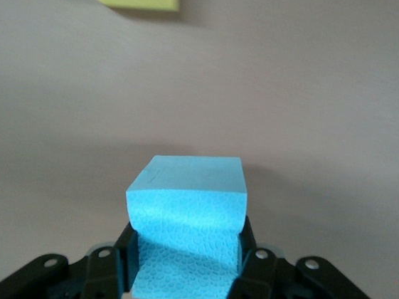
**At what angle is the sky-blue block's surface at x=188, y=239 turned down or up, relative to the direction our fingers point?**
Down by 3°

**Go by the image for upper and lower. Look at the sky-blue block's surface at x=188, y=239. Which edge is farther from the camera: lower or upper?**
The lower edge

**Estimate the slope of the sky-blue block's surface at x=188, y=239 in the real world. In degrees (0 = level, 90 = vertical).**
4°

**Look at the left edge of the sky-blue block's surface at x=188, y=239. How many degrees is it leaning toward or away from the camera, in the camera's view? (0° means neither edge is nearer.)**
Away from the camera by 7°

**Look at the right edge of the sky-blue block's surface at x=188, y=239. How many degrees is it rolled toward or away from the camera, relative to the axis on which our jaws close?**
Toward the camera by 3°

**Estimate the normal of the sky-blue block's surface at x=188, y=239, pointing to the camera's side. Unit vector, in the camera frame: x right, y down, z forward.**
[-0.07, 0.24, -0.97]

